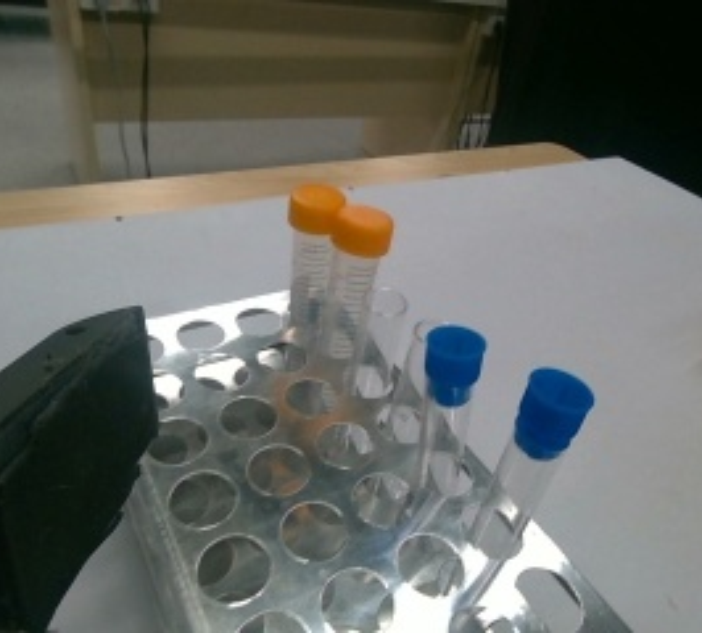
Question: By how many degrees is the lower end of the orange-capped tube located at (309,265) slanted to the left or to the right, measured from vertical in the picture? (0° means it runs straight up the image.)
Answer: To the left by 4 degrees.

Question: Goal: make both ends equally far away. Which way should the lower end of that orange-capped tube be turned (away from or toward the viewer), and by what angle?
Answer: Turn it toward the viewer by 34 degrees.

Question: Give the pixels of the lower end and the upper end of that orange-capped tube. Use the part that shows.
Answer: (303,344) and (315,184)

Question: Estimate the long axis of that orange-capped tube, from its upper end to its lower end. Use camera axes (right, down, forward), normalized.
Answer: (-0.11, 0.78, 0.62)

